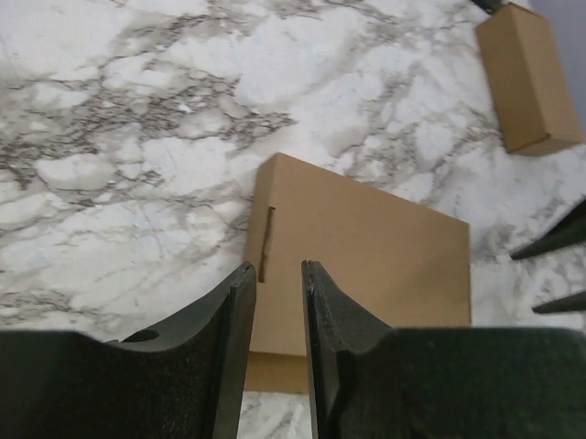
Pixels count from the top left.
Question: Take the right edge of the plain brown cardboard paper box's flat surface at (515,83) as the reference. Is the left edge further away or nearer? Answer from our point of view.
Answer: Further away

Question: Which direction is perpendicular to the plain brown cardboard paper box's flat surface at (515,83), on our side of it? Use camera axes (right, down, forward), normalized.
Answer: (-0.87, 0.05, -0.49)

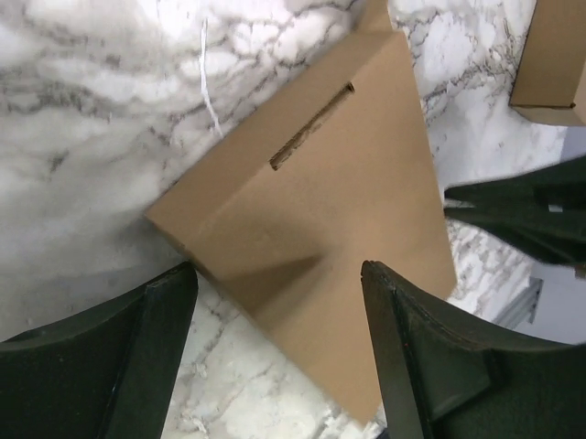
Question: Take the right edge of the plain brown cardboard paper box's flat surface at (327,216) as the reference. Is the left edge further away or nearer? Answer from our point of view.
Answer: Nearer

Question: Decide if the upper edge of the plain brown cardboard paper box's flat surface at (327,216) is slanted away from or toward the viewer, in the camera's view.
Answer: Toward

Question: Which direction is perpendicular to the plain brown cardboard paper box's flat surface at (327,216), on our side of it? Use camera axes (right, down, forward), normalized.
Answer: (0.66, 0.26, -0.71)

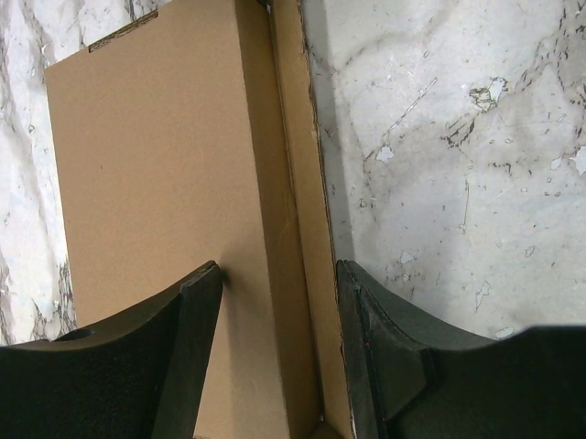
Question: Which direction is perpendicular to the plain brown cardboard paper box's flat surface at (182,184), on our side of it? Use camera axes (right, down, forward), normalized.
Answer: (-0.45, 0.04, -0.89)

